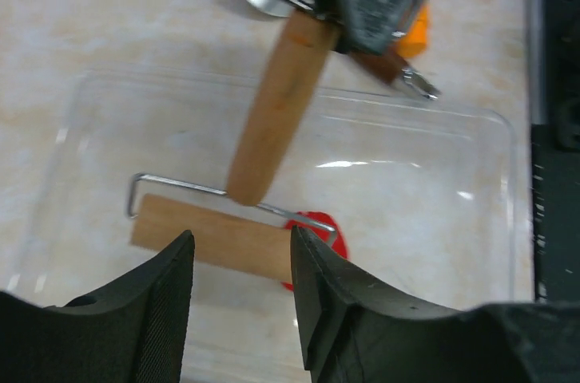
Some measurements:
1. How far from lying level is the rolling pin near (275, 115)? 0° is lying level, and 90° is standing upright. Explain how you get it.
Ends: lower (238, 203); upper (315, 16)
Axis, upper to lower (right, down, forward): [-0.39, 0.76, 0.52]
Up: [0.08, -0.25, -0.96]
Result: 47 deg
